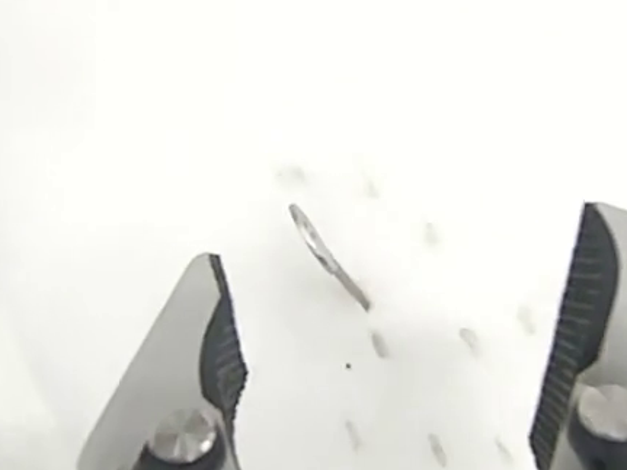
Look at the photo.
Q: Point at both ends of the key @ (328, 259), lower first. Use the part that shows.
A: (369, 312) and (287, 206)
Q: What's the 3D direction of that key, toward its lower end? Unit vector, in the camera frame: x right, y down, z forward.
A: x=0.61, y=0.78, z=-0.16
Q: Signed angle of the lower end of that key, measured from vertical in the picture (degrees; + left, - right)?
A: -38
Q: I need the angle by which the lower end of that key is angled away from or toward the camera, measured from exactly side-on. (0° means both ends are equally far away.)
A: toward by 7°
